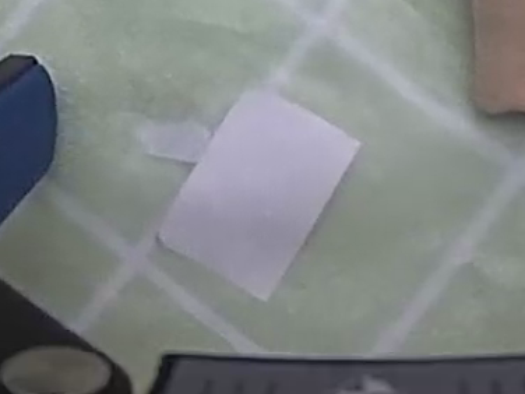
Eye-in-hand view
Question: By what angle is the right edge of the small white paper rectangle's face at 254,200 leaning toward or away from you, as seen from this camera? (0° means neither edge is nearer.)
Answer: 6° toward

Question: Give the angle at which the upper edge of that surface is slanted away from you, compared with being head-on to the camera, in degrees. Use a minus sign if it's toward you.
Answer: -3

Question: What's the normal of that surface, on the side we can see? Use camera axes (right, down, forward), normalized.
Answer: (-0.09, 0.04, -0.99)

